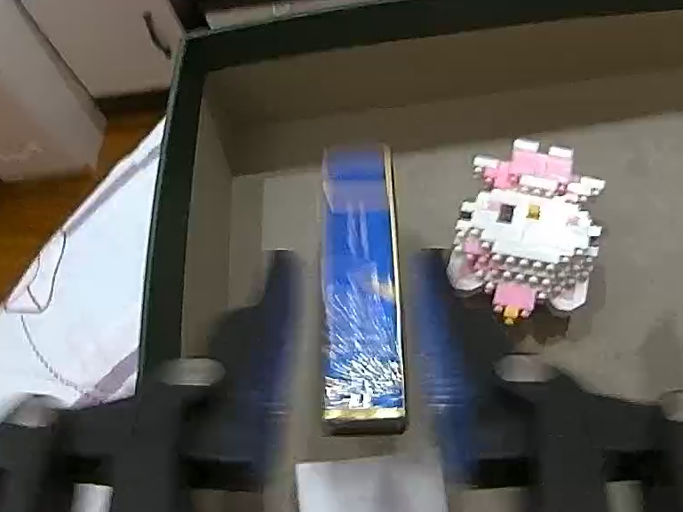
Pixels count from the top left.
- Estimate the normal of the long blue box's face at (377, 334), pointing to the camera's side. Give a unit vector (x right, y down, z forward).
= [-0.07, -0.38, -0.92]
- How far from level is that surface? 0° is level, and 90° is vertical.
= 6°.
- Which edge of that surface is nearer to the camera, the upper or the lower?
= Lower.
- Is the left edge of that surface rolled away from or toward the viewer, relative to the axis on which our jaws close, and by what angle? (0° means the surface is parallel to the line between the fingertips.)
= 4° away.
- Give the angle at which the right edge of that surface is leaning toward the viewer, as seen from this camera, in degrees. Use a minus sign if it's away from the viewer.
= 1
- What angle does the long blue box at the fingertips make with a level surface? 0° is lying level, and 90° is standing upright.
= 0°.
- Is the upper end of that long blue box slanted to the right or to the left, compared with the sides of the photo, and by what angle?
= 2° left.
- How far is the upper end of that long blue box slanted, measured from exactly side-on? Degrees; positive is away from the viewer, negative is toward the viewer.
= 21
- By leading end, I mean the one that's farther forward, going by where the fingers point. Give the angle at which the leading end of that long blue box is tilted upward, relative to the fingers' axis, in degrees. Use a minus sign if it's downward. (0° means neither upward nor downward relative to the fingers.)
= 38
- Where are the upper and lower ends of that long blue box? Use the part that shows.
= (355, 149) and (367, 433)
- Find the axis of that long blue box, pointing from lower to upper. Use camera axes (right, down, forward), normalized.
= [-0.02, -0.92, 0.39]
